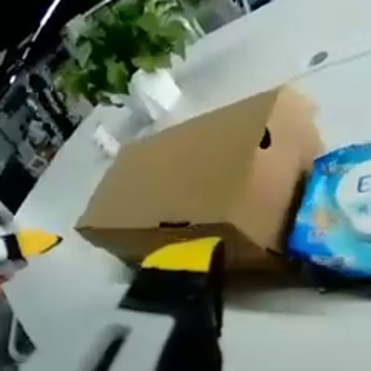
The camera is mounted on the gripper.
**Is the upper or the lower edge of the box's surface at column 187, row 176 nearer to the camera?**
the lower edge

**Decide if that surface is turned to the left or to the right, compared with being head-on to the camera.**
left

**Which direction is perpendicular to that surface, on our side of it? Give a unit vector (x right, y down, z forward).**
x=-0.65, y=-0.56, z=-0.52

